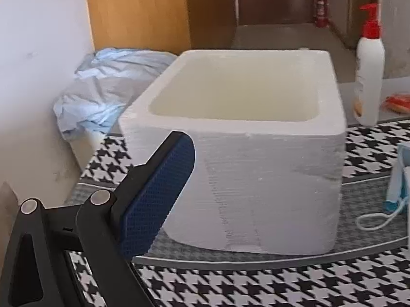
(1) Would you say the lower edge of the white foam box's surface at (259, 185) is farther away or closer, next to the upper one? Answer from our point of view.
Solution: Farther away.
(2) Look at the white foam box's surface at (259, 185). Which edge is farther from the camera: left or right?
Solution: The left edge.
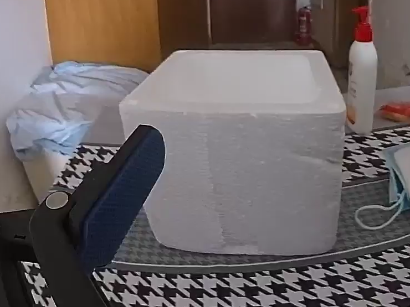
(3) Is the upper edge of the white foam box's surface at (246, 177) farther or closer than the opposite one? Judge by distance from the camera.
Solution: Closer.
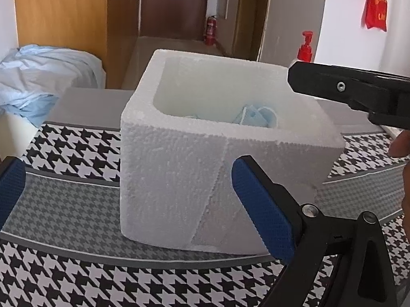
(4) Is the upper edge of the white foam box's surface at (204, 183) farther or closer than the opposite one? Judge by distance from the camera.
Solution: Closer.
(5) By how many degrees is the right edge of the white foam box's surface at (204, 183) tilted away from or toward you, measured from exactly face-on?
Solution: 0°.
